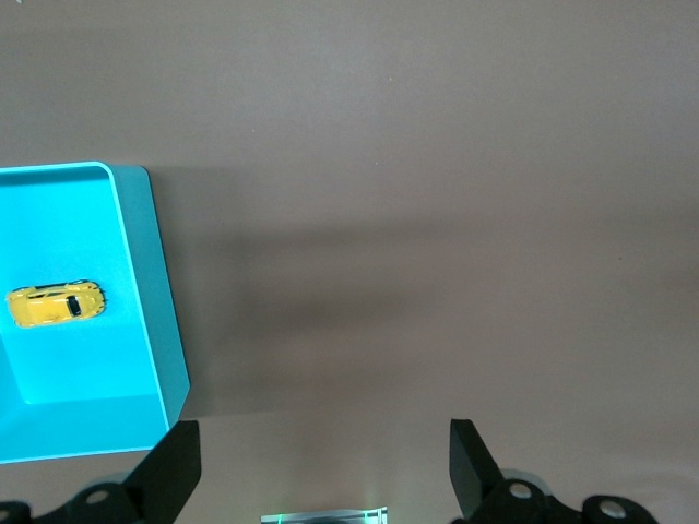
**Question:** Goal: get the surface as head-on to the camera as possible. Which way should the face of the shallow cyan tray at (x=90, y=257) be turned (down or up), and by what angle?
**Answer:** Turn it up by 18 degrees.

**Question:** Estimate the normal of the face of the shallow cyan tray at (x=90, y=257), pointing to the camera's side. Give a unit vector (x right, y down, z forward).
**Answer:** (0.04, 0.28, -0.96)

